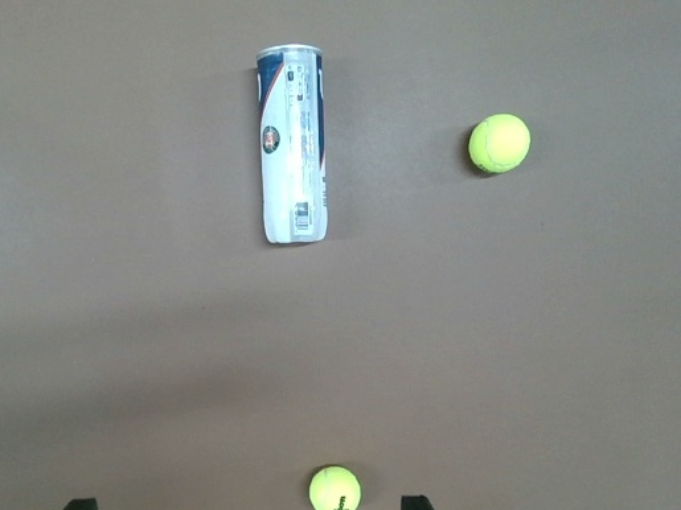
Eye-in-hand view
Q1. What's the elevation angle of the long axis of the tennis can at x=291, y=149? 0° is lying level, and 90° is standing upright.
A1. 1°.

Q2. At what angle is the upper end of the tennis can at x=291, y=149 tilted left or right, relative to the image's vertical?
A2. Left by 3°.

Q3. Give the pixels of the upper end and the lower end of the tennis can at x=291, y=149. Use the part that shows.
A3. x=285, y=46 and x=297, y=242

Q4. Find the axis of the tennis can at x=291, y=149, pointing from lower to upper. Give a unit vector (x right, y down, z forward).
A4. x=-0.05, y=-0.99, z=-0.11

